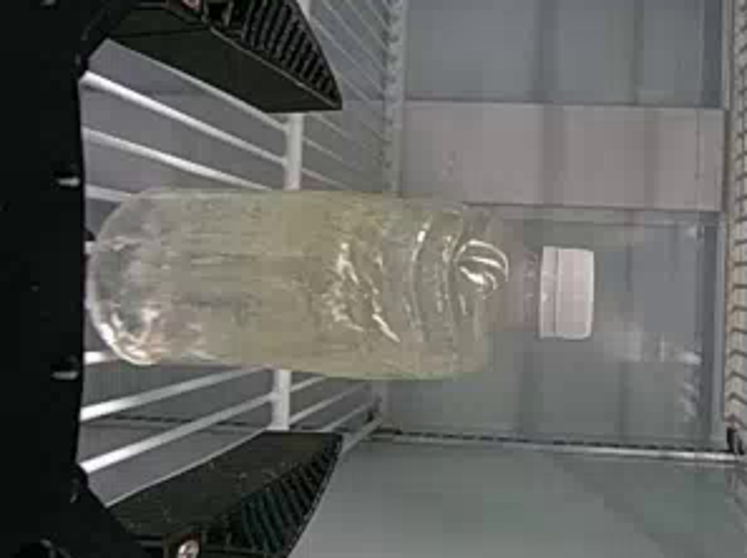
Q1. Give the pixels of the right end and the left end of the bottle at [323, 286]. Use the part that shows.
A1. [506, 293] and [88, 278]

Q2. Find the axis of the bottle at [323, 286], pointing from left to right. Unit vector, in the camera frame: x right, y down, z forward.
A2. [0.94, 0.04, -0.33]

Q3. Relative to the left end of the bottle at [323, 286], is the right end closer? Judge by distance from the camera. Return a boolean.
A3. true

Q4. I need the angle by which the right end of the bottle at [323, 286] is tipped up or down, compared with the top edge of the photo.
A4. down by 2 degrees

